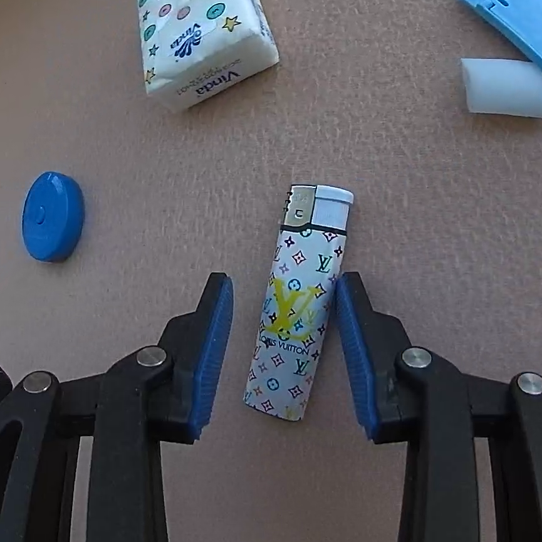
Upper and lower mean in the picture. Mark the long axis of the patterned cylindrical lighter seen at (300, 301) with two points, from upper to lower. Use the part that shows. (324, 185) and (274, 417)
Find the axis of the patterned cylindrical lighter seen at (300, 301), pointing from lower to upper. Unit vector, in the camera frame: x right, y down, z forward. x=0.20, y=-0.97, z=-0.11
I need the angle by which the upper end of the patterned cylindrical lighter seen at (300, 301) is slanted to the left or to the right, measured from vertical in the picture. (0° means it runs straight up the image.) right by 12 degrees
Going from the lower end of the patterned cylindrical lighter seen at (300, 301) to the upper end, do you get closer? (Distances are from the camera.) yes
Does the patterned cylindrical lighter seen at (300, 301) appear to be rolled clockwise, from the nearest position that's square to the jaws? yes
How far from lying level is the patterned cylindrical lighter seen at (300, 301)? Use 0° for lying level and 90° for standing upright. 1 degree
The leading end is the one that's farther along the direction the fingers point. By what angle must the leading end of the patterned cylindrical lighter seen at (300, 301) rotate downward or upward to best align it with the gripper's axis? turn it down by 68 degrees
